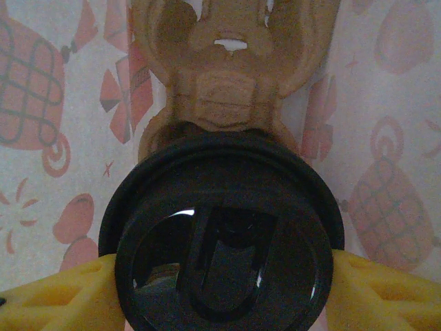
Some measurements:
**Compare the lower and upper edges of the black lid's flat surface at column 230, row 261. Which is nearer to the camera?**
the upper edge

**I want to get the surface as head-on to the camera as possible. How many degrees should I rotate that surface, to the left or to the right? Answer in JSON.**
{"turn": "left", "degrees": 5}

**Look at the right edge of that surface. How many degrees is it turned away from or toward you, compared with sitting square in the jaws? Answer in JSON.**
{"direction": "away", "degrees": 2}

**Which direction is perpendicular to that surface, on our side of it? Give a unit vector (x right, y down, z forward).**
x=0.04, y=0.27, z=-0.96

